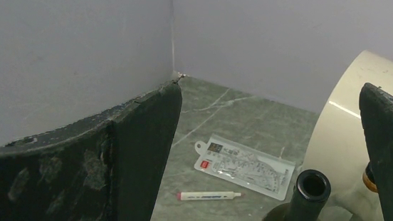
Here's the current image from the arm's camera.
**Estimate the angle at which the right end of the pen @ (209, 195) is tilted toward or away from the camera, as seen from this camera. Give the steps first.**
Ends: right (241, 195); left (176, 196)
Axis, left to right (right, down, forward): [0.99, 0.04, -0.10]
Result: 2 deg toward

